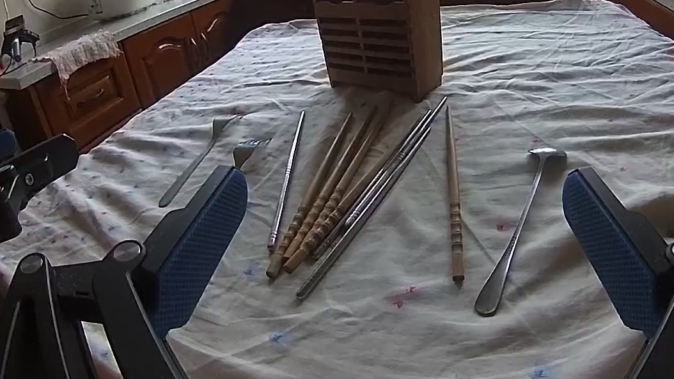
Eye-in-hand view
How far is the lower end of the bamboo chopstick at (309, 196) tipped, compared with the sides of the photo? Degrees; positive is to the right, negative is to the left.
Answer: -27
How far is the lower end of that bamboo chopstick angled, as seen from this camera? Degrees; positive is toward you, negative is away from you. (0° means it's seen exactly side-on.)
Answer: 48
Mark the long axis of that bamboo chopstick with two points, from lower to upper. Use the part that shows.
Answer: (267, 278) and (352, 113)
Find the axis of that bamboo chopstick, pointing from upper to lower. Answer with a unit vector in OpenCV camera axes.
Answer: [-0.27, 0.62, -0.74]
